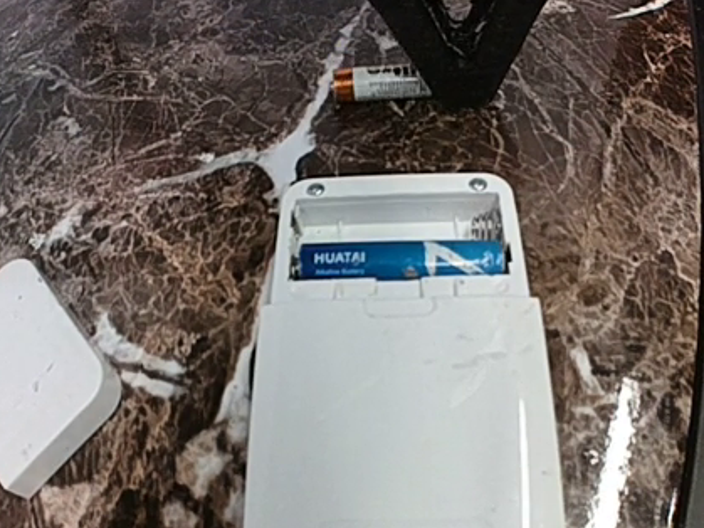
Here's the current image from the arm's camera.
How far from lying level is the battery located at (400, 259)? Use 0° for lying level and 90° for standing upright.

1 degree

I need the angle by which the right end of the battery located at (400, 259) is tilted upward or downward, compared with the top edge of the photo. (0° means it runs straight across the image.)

up by 1 degree

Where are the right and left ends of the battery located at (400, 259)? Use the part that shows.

(504, 258) and (296, 263)

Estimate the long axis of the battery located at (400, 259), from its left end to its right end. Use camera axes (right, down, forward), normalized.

[0.99, -0.03, -0.13]

